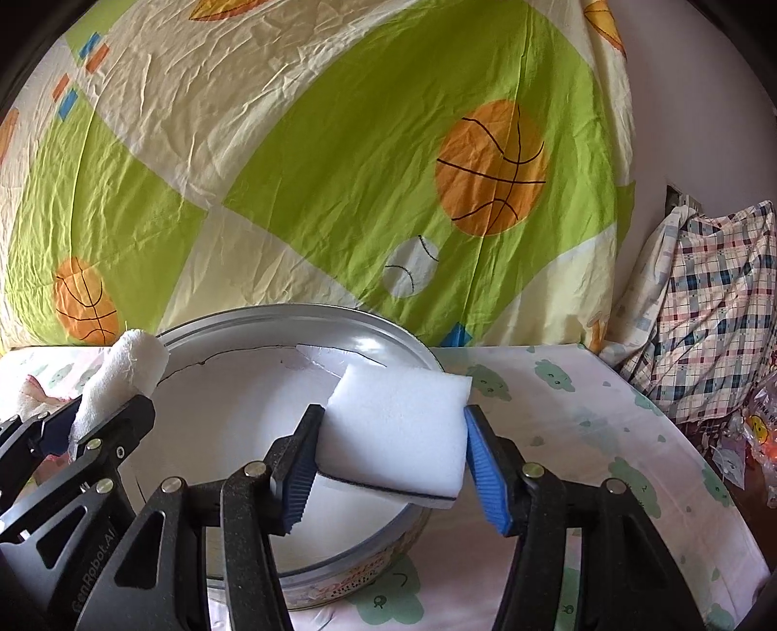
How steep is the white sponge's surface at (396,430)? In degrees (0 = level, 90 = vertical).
20 deg

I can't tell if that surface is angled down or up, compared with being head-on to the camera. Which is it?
Up

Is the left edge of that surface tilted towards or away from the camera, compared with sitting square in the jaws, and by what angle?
Away by 1 deg

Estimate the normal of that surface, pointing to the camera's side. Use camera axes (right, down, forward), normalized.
x=-0.03, y=-0.73, z=-0.68

